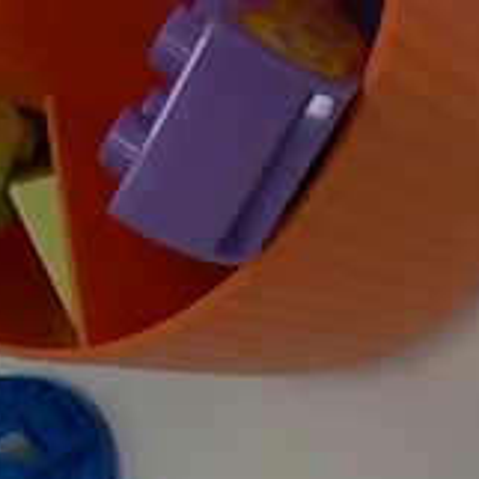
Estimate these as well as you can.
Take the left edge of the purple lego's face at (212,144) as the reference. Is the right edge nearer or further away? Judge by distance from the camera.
further away
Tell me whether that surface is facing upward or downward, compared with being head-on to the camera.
downward
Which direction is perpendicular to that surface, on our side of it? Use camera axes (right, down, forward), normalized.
[0.26, 0.45, -0.85]
